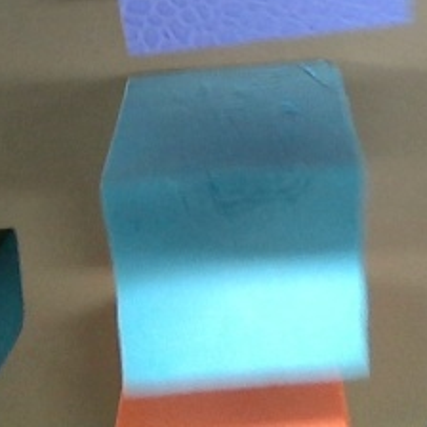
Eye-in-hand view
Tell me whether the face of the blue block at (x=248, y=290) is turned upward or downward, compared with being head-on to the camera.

downward

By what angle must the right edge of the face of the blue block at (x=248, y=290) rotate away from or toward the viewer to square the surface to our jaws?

turn it 3° toward the viewer

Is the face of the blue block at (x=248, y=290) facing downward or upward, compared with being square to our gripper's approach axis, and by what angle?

5° downward

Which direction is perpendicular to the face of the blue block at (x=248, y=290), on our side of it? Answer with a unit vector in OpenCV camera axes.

(-0.03, 0.49, -0.87)

